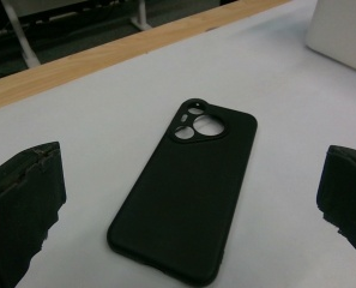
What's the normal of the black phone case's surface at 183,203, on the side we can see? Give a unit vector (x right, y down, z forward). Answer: (0.03, -0.66, -0.75)
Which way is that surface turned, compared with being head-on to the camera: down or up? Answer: up
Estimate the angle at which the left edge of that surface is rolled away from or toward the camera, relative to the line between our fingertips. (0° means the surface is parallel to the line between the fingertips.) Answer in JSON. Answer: {"direction": "none", "degrees": 0}
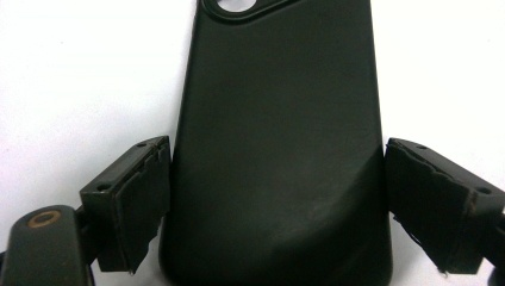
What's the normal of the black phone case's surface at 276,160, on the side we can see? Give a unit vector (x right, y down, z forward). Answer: (-0.02, -0.28, -0.96)
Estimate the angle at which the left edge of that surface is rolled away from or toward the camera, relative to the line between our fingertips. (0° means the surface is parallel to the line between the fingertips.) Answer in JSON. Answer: {"direction": "away", "degrees": 1}
